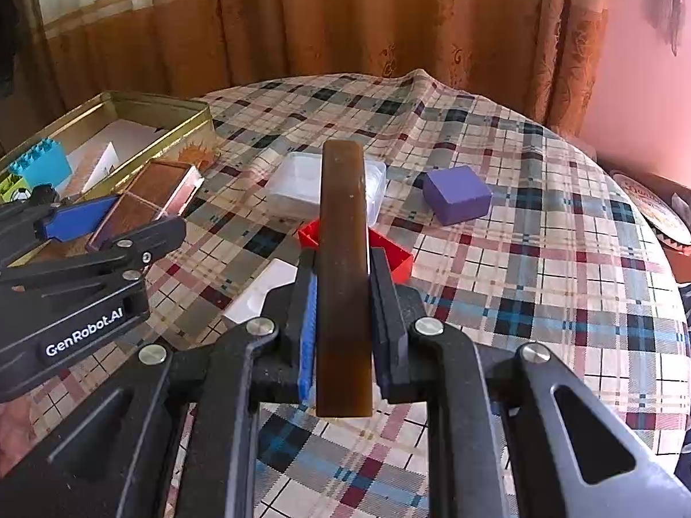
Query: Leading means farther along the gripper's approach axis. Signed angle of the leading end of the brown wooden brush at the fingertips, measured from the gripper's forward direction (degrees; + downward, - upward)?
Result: -40
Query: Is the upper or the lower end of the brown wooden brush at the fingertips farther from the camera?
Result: Upper
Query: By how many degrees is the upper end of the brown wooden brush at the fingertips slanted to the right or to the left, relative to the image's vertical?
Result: Right by 1°
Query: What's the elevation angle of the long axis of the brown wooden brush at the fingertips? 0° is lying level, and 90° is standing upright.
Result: 22°
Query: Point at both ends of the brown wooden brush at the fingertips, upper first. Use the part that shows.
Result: [345, 139] and [340, 417]
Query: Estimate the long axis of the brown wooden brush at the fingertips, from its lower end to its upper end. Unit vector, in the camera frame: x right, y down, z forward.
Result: x=0.01, y=-0.94, z=0.35
